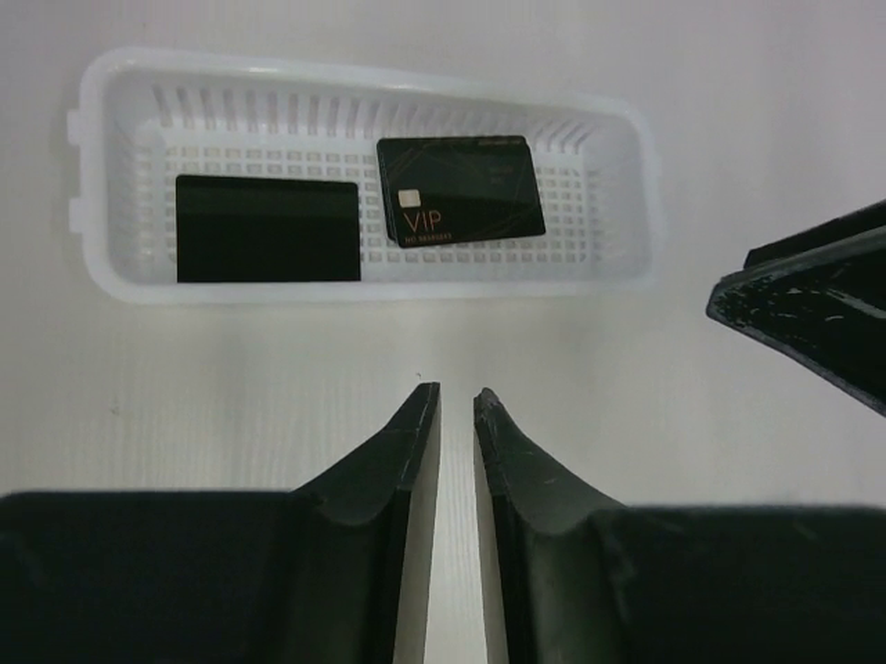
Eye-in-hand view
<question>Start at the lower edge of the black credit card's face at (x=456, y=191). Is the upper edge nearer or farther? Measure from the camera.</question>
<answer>farther</answer>
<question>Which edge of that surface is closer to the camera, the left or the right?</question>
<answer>left</answer>
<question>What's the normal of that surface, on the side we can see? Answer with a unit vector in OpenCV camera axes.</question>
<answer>(0.28, -0.12, -0.95)</answer>
